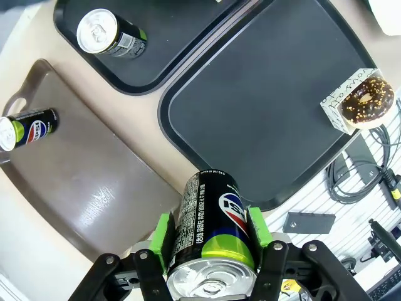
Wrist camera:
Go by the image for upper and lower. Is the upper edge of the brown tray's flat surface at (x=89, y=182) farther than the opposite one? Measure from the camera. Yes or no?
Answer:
no
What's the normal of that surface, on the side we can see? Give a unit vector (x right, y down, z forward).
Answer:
[-0.05, 0.31, -0.95]
